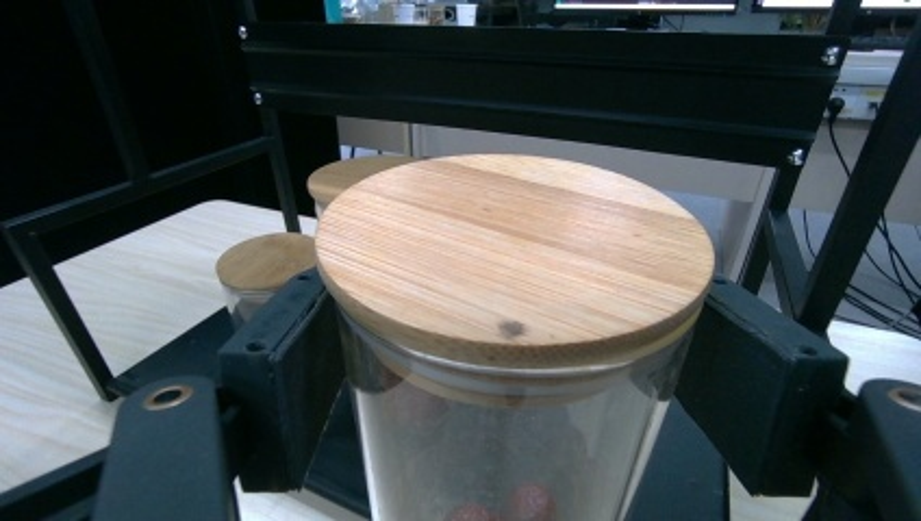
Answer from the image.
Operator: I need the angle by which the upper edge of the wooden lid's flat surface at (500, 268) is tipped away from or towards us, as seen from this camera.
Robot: Away by 56°
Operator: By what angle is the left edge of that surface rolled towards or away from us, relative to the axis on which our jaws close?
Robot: 0°
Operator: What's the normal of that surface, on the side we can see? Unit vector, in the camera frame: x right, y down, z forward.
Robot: x=0.00, y=-0.84, z=-0.55
